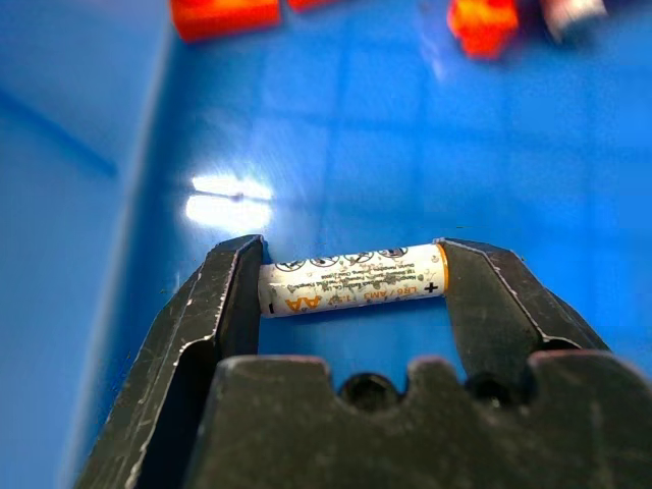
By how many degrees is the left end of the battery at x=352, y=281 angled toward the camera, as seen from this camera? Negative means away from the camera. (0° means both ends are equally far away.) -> 8
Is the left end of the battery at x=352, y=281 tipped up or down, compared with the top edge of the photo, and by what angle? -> 7 degrees down.
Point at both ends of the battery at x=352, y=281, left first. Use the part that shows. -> x=258, y=293 and x=447, y=269
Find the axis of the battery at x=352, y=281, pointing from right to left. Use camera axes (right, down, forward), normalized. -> (-0.99, 0.12, -0.07)
